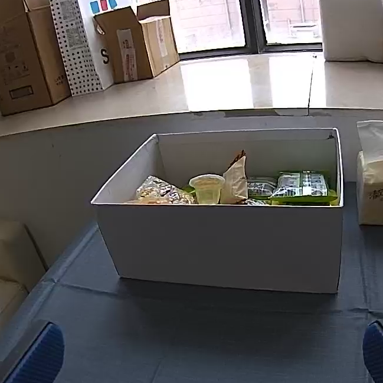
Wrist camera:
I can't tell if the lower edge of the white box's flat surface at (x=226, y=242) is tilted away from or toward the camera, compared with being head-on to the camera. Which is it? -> Away.
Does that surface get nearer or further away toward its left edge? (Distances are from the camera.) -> Further away.
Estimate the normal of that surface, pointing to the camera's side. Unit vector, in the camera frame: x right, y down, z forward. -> (-0.30, 0.52, -0.80)
